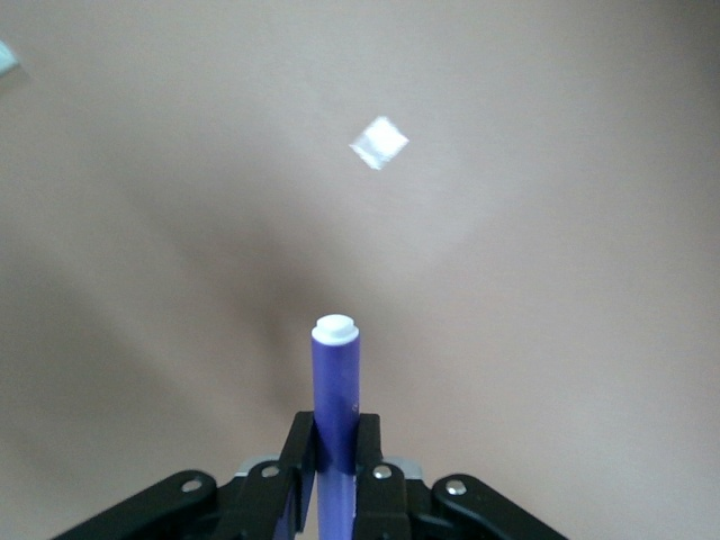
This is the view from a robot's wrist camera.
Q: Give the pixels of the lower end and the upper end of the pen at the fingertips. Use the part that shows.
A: (337, 539) and (335, 314)
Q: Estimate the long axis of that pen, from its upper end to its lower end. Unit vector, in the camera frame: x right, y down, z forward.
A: x=-0.01, y=0.97, z=0.25
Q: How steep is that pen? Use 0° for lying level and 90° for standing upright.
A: 2 deg
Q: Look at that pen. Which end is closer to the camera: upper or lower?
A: Upper
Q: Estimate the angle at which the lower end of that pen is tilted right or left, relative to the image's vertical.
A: Right by 1 deg
